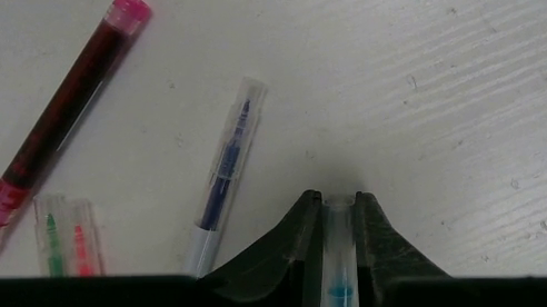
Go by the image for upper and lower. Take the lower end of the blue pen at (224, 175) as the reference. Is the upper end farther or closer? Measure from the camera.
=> closer
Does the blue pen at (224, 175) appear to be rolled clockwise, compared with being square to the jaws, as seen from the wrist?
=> yes
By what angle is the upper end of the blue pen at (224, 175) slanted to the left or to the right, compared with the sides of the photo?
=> to the right by 17 degrees
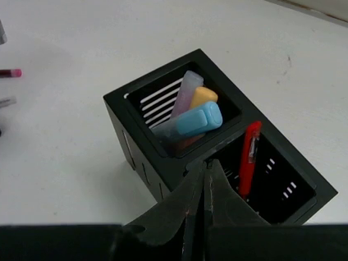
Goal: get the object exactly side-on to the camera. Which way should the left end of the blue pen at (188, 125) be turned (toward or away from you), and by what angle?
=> turn it toward me by 46 degrees
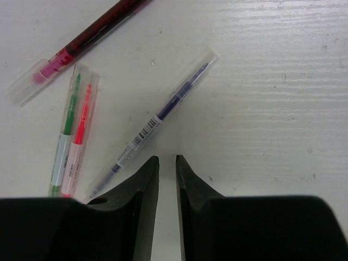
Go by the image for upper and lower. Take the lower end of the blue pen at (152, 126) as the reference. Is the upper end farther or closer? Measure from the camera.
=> closer
